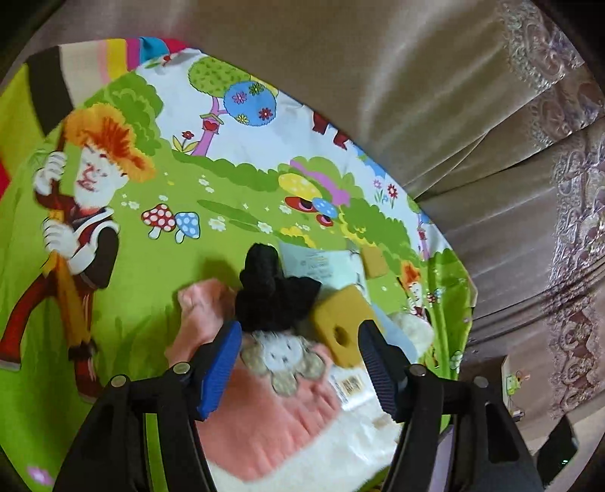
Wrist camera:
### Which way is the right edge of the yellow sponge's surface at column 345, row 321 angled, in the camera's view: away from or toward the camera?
away

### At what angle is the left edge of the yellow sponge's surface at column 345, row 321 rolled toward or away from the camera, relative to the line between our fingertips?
toward by 18 degrees

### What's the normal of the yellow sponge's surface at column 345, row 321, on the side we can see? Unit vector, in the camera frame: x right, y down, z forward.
[0.33, -0.25, -0.91]

